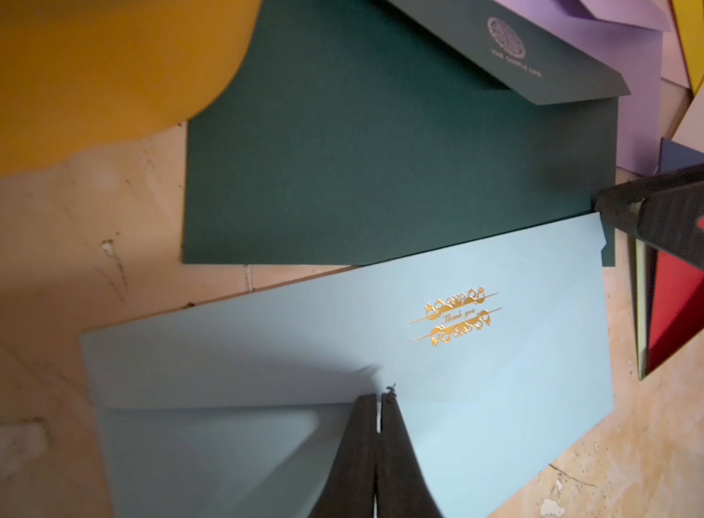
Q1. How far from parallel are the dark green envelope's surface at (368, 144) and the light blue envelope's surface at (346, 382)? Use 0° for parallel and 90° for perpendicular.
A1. 1 degree

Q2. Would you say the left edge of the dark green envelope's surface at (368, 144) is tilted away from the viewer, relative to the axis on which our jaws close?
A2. No

